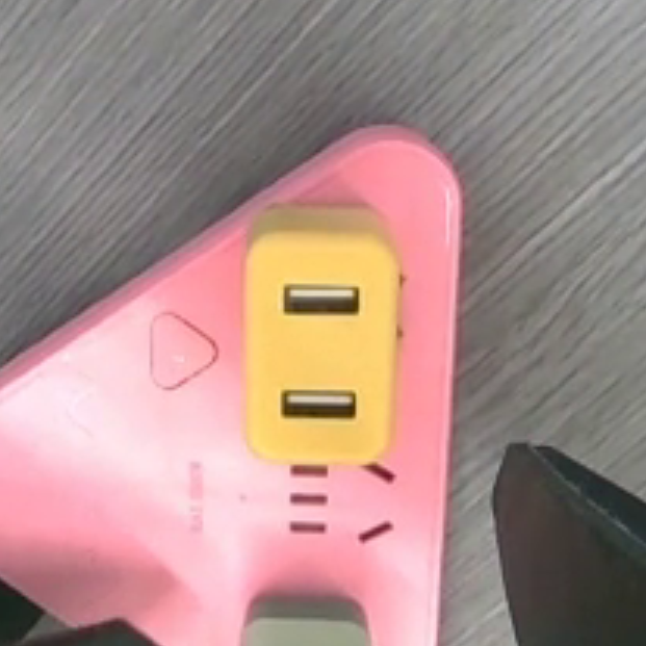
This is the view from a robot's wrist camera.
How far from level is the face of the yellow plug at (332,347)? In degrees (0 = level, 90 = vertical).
8°
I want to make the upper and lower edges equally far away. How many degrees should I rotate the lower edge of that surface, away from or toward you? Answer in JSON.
{"turn": "toward", "degrees": 19}
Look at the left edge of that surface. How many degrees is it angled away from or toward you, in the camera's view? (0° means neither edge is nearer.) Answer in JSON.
{"direction": "away", "degrees": 5}
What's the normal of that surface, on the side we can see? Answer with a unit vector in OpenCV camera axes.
[-0.08, 0.31, -0.95]
